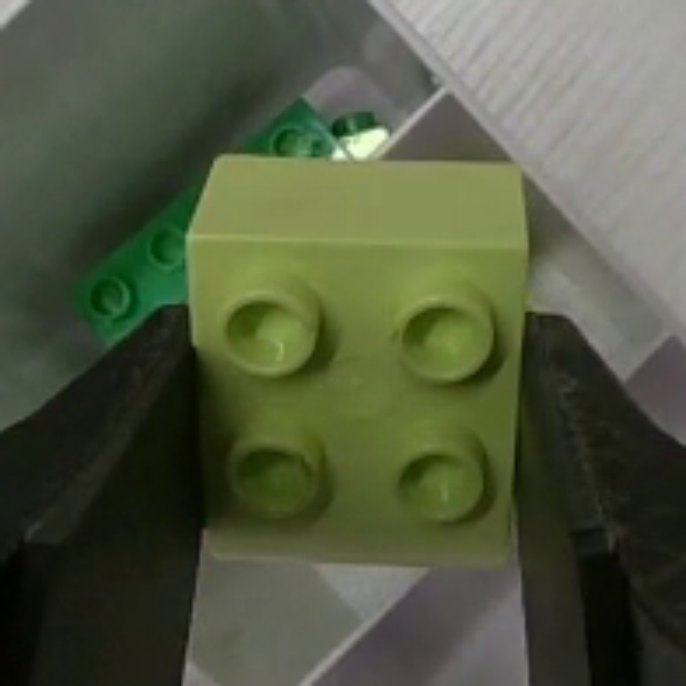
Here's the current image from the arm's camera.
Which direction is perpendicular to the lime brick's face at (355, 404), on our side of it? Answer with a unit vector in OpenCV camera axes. (-0.06, 0.46, -0.89)
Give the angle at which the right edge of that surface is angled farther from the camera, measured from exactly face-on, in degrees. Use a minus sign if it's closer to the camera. -4
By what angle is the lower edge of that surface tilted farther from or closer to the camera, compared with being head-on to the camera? Farther by 30°.
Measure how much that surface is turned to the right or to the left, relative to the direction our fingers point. Left by 1°.
